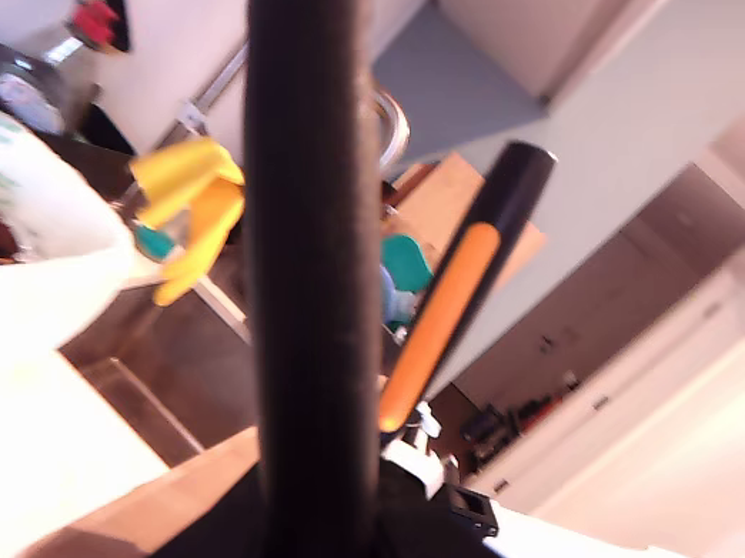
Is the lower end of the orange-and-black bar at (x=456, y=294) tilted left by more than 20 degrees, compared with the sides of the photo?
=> yes
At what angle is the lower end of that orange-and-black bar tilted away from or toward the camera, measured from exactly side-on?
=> toward by 3 degrees
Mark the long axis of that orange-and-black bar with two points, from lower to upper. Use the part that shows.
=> (x=382, y=431) and (x=536, y=147)
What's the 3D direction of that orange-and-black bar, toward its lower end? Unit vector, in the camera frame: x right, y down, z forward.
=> [-0.46, 0.89, -0.01]
